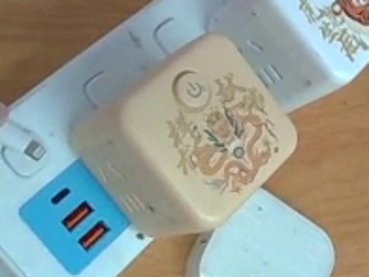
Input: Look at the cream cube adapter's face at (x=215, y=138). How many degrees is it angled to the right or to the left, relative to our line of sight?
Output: 26° to the right.
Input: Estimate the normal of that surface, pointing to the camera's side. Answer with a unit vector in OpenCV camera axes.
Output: [0.40, -0.17, -0.90]
